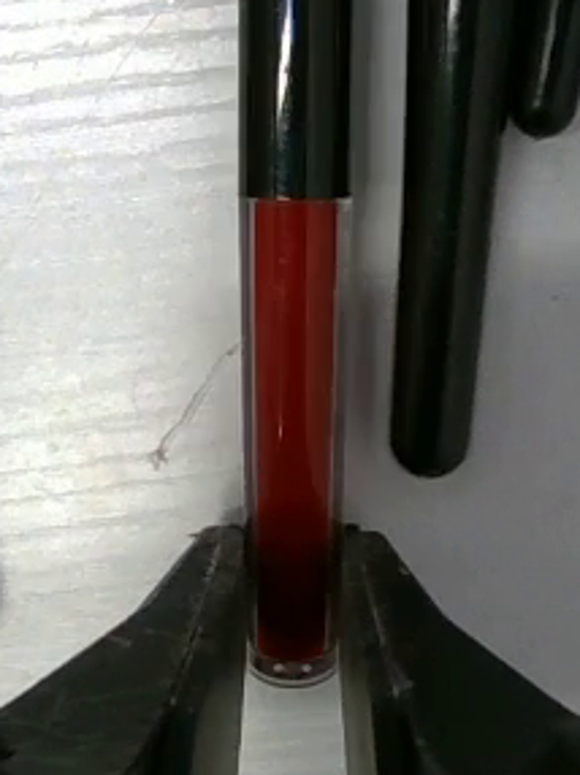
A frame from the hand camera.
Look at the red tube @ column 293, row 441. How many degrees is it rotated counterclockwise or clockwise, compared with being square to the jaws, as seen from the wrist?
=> 0 degrees
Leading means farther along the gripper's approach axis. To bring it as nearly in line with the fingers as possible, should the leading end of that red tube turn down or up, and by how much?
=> turn it 58 degrees down
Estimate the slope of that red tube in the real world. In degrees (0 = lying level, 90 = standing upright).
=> 0 degrees
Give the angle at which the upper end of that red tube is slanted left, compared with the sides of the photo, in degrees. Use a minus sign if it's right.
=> 1
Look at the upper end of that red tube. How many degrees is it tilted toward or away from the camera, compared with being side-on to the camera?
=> 20 degrees toward
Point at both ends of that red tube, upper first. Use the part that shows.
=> column 288, row 201 and column 298, row 684
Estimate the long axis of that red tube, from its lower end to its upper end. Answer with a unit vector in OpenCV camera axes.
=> (-0.02, -0.96, -0.28)
